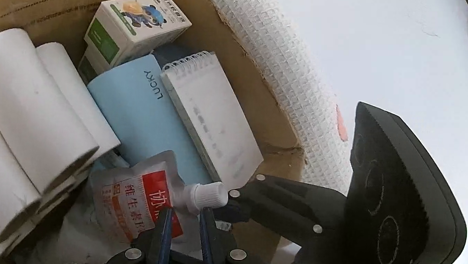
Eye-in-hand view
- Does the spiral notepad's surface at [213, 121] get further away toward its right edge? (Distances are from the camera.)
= yes
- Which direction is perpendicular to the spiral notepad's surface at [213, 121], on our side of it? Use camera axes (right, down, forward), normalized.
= [0.77, -0.14, -0.62]
